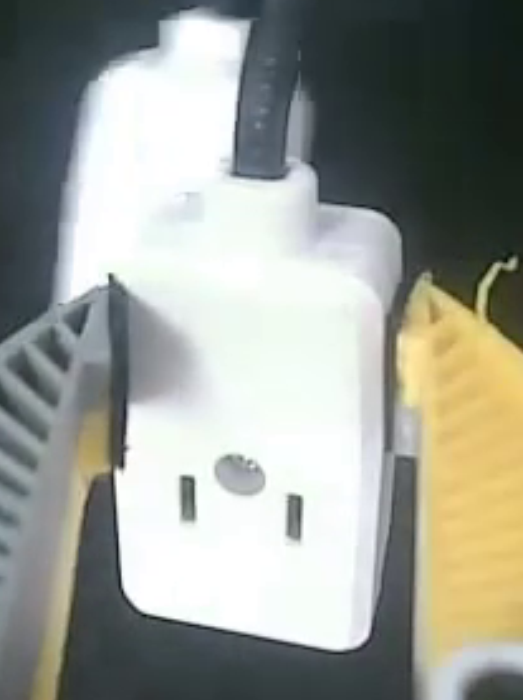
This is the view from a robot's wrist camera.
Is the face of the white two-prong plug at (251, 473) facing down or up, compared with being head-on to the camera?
Down.
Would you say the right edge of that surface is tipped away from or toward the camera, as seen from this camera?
Toward.
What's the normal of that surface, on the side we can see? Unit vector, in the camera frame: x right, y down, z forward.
x=-0.22, y=0.47, z=-0.86
